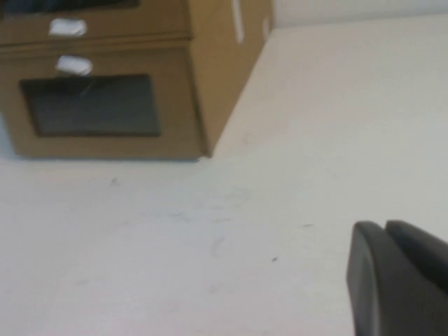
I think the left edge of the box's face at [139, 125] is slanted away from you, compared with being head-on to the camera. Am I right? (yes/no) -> yes
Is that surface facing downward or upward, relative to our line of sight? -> downward
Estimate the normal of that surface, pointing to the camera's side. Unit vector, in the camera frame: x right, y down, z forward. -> [-0.26, 0.61, -0.75]
